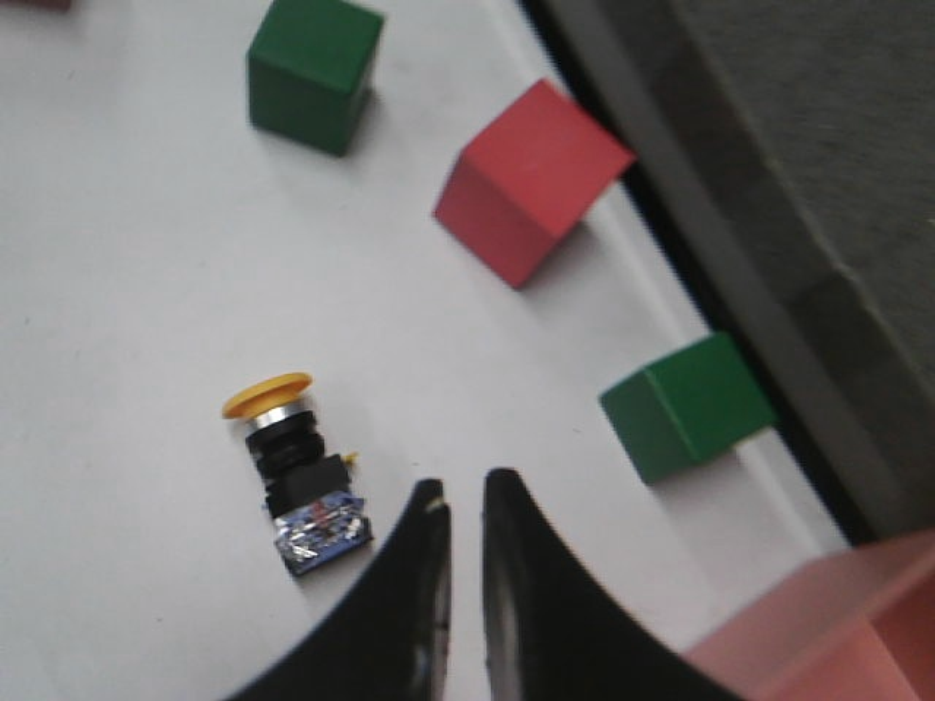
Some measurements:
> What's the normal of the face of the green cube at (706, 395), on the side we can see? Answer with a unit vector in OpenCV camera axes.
[0.20, -0.27, -0.94]
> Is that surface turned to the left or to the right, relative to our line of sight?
to the right
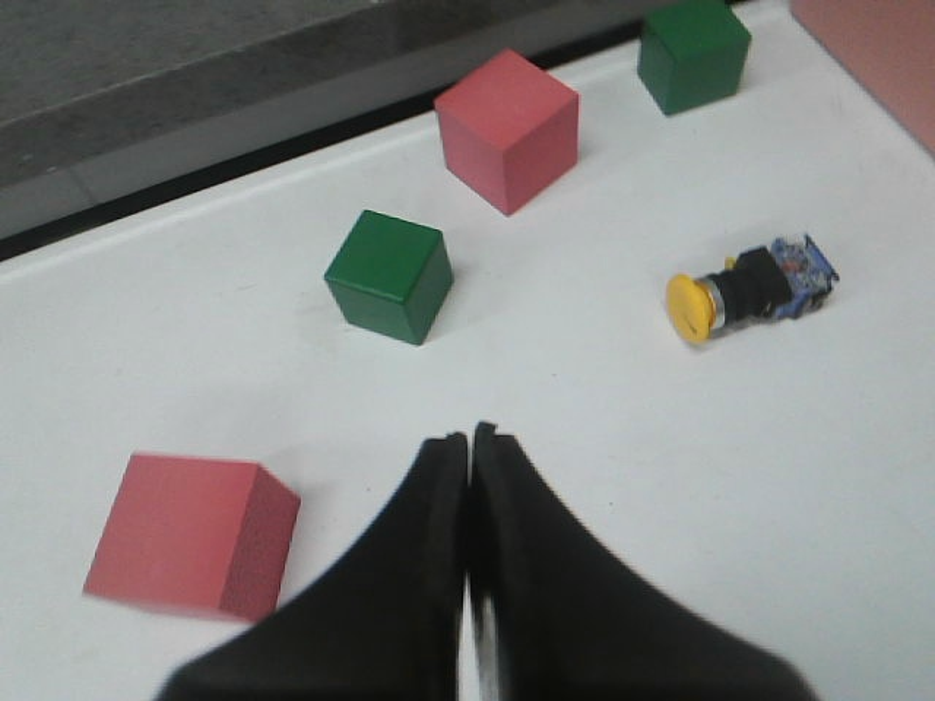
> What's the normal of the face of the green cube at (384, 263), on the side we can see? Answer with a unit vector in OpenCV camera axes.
[-0.12, -0.42, -0.90]
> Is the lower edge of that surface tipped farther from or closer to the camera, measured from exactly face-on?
closer to the camera
